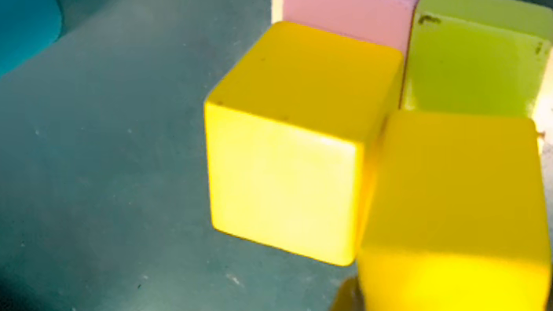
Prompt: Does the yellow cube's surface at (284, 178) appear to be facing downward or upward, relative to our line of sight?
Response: down

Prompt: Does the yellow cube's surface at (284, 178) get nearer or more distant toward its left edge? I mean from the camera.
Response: more distant

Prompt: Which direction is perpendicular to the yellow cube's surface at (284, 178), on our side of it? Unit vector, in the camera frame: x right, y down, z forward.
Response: (-0.39, 0.60, -0.69)

